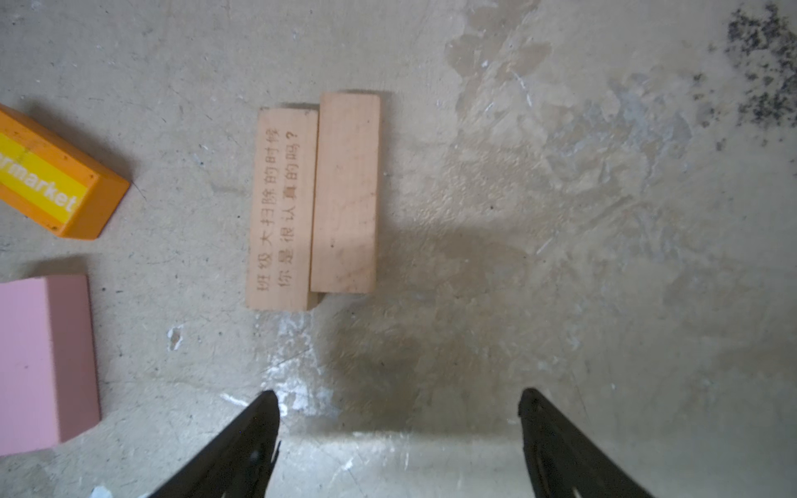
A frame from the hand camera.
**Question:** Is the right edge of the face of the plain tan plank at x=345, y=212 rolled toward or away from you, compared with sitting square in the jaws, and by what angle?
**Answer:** Away by 1 deg.

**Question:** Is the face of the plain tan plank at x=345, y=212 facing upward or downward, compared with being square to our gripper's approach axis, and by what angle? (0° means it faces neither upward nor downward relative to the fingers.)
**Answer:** Up by 31 deg.

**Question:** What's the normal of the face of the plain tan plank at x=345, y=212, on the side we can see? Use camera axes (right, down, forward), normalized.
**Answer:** [0.03, -0.06, -1.00]

